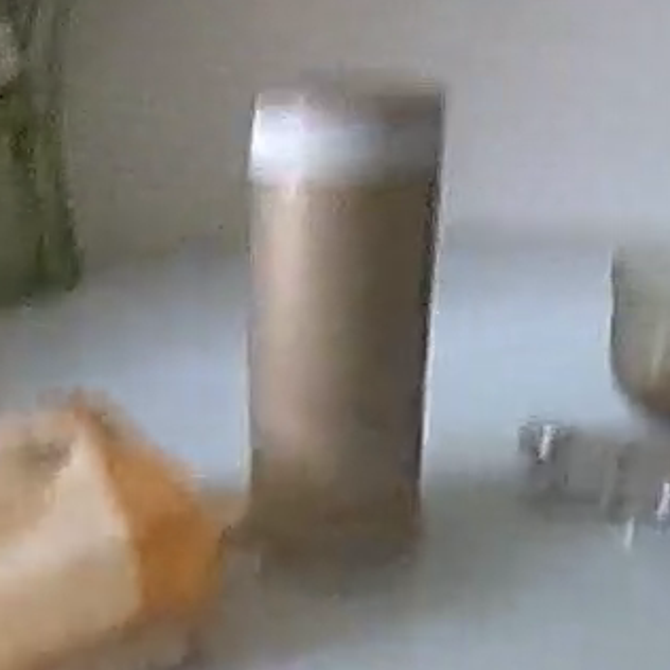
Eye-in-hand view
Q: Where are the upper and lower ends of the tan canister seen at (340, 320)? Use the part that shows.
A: (362, 81) and (327, 563)
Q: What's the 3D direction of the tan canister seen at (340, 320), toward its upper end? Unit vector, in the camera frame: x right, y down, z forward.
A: x=0.03, y=-0.94, z=-0.33
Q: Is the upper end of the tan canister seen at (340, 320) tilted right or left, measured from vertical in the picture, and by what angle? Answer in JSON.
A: {"direction": "right", "degrees": 4}
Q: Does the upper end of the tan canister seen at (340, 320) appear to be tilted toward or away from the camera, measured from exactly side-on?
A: Toward.
